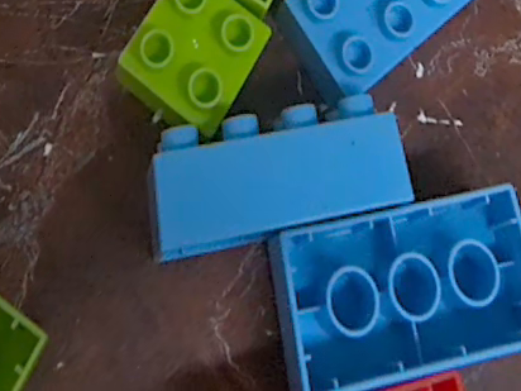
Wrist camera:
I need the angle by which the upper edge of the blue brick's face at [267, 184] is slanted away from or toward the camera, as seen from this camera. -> 6° away from the camera.
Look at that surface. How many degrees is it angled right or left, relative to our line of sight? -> 9° right.
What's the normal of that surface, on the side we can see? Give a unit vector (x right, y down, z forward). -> [0.16, -0.09, -0.98]
